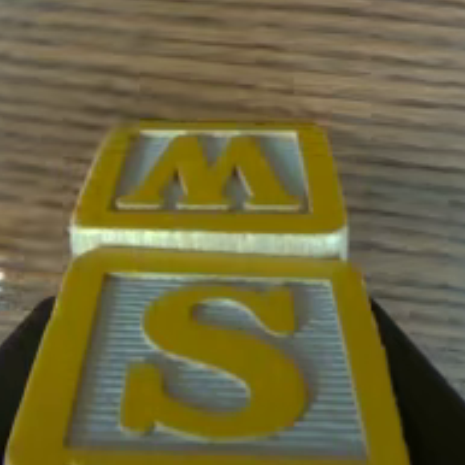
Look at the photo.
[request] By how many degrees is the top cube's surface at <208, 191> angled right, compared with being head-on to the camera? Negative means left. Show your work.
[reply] Normal (right, down, forward): [-0.02, -0.82, -0.57]
Result: -3
